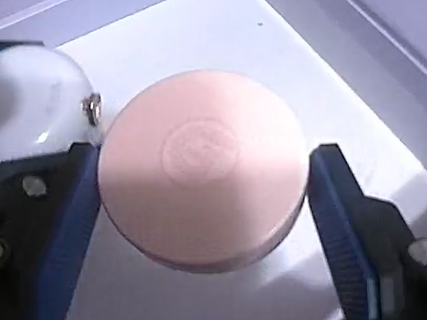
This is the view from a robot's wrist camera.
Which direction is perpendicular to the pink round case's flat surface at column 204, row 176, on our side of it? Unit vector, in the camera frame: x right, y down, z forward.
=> [-0.12, -0.36, -0.92]
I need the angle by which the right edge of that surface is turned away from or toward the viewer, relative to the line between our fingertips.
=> Toward by 8°
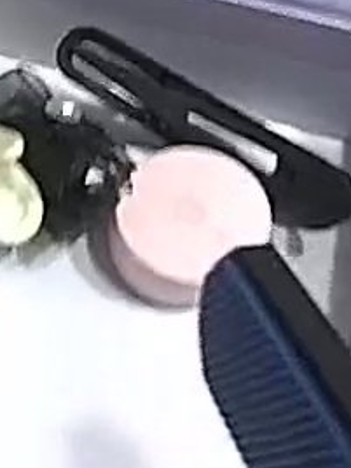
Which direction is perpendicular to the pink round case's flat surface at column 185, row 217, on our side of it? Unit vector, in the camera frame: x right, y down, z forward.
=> [0.21, -0.49, -0.85]
